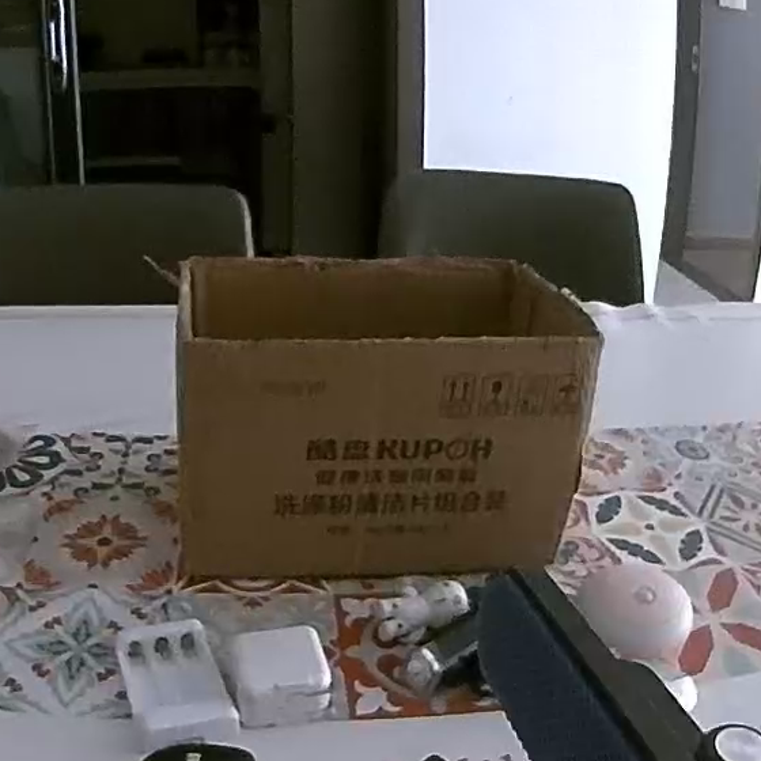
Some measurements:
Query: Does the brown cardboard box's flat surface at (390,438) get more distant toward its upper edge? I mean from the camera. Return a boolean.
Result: False
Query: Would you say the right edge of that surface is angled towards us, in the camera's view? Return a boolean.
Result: False
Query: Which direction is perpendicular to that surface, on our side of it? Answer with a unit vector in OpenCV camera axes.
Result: [0.20, 0.44, -0.88]
